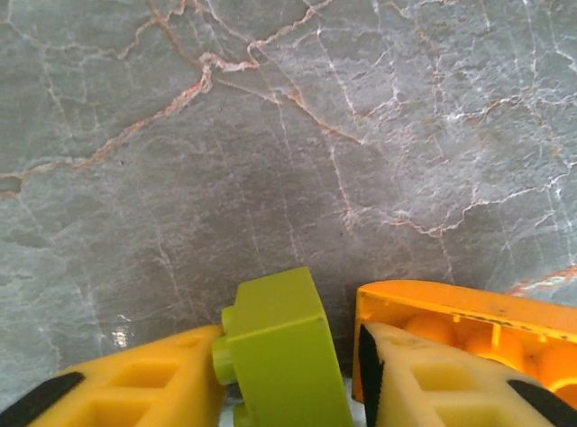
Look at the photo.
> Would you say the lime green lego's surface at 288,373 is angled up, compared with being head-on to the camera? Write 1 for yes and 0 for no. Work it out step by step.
Normal (right, down, forward): [0.06, 0.10, -0.99]
Result: 0
